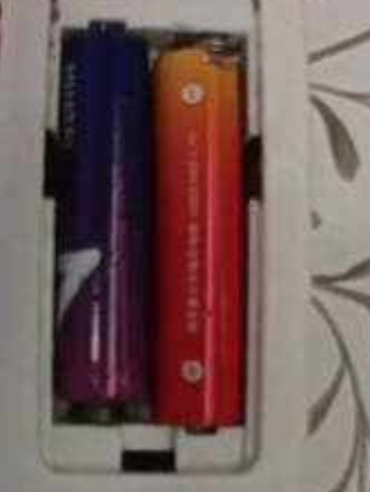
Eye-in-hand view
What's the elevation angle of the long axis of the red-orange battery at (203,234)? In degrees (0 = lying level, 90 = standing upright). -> 1°
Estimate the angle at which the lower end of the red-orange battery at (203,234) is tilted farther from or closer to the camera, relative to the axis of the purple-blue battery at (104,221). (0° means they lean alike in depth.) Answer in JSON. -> {"direction": "none", "degrees": 0}
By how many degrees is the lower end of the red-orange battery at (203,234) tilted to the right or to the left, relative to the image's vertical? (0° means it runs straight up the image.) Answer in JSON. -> {"direction": "none", "degrees": 0}
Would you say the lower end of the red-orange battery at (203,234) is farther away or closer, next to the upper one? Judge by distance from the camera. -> Closer
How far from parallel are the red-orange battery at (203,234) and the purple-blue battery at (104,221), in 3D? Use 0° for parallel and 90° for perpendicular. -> 1°
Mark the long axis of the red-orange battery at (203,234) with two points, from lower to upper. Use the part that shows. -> (202,426) and (200,43)
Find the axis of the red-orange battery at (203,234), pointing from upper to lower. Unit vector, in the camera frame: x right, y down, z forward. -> (0.00, 0.99, -0.14)
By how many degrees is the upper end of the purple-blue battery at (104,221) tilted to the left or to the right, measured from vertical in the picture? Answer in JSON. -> {"direction": "none", "degrees": 0}
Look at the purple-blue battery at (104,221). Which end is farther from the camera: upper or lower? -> Upper
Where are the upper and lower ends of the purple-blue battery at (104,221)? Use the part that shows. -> (104,25) and (105,417)
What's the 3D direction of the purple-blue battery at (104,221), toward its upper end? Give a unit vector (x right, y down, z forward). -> (-0.01, -0.99, 0.15)
